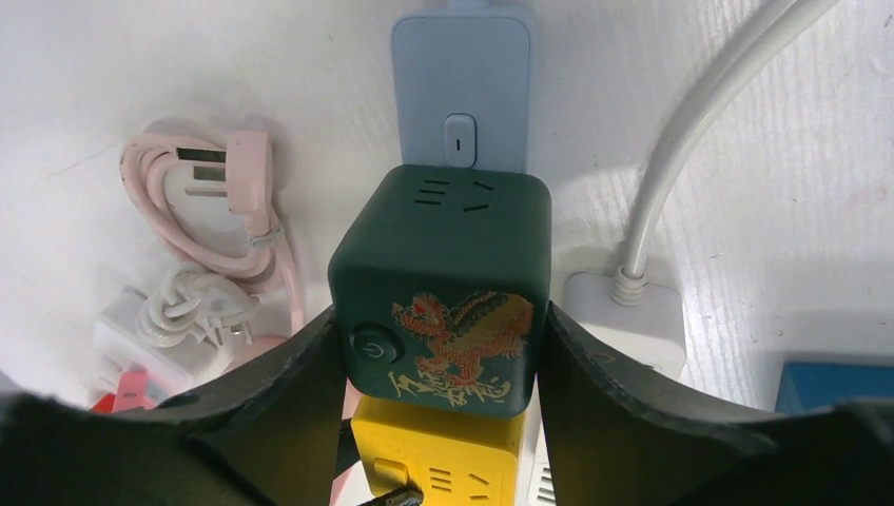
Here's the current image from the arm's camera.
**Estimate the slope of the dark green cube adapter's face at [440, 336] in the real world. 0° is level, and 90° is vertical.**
8 deg

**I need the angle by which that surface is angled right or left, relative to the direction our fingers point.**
12 deg left

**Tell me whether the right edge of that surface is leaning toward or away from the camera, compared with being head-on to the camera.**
toward

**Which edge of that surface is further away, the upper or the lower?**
lower

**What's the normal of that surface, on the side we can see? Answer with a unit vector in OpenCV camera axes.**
x=-0.19, y=0.52, z=-0.83

